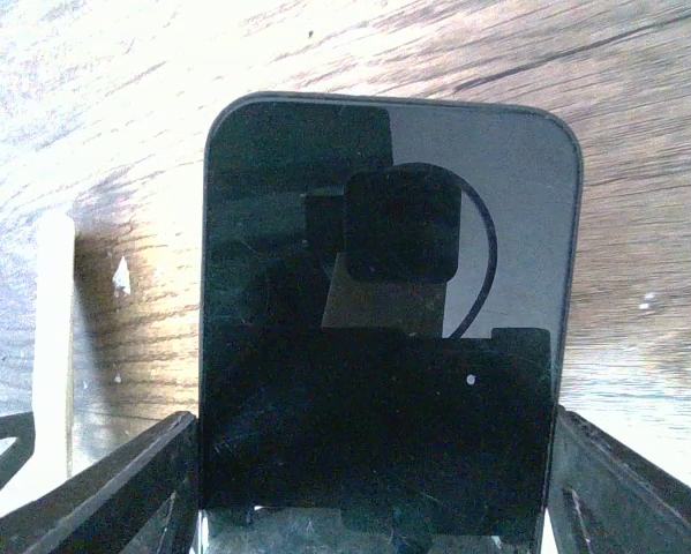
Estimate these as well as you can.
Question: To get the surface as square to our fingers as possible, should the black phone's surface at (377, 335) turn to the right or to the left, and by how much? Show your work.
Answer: Normal (right, down, forward): (-0.04, 0.08, -1.00)
Fingers: (0.06, -0.42, 0.90)
Result: Turn it 1 degree left.

